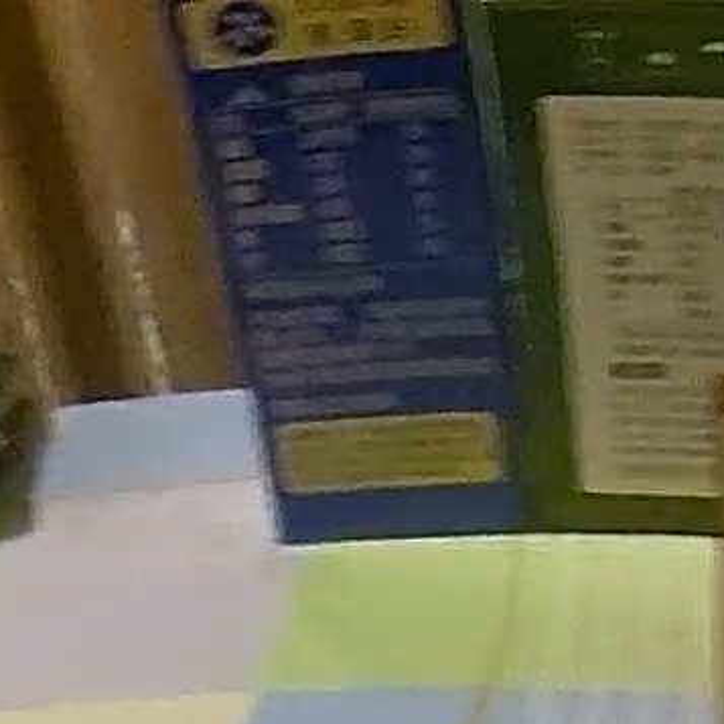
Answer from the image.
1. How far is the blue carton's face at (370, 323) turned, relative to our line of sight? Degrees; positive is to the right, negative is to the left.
-3
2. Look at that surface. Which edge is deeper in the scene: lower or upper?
the lower edge
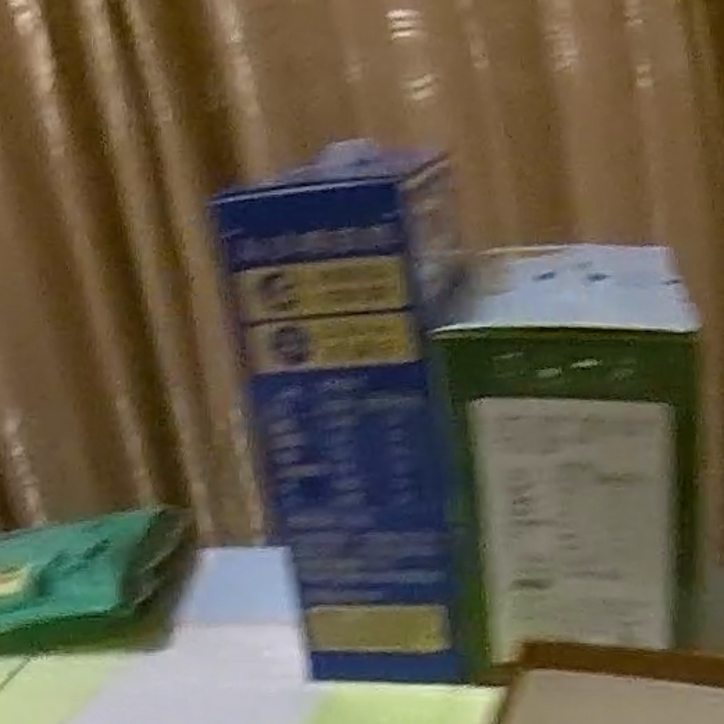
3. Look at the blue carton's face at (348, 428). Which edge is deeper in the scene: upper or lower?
the lower edge
